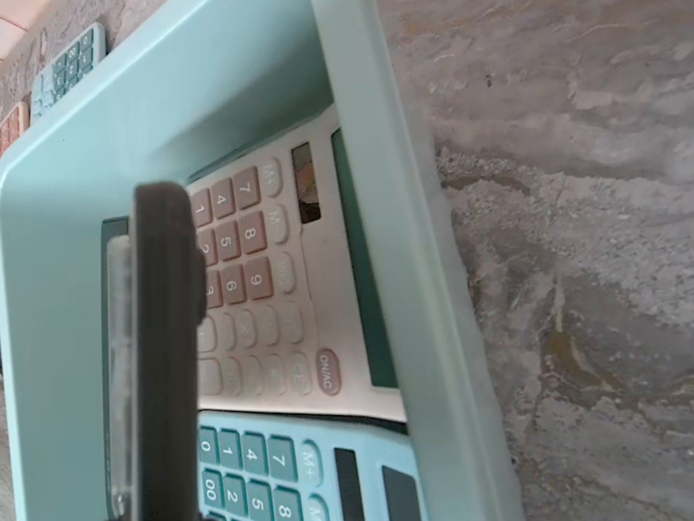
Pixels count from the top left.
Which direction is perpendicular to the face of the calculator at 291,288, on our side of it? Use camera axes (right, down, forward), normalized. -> [-0.51, 0.00, -0.86]
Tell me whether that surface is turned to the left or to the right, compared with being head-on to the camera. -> to the left
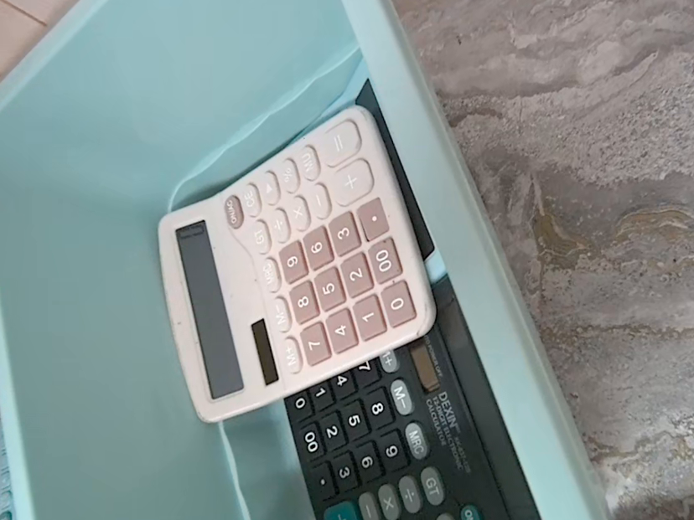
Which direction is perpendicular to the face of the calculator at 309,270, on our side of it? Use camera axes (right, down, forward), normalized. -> [-0.53, -0.12, -0.84]
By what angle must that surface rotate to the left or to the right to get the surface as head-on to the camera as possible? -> turn it to the right by 36°
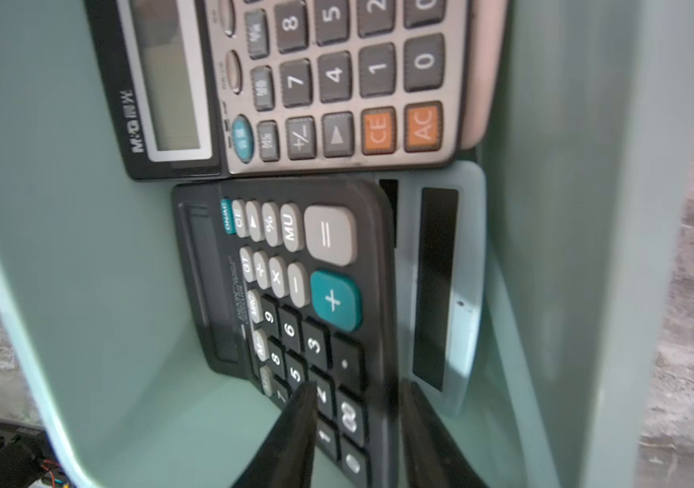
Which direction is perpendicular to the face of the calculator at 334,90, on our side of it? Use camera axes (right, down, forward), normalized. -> [-0.34, 0.27, -0.90]
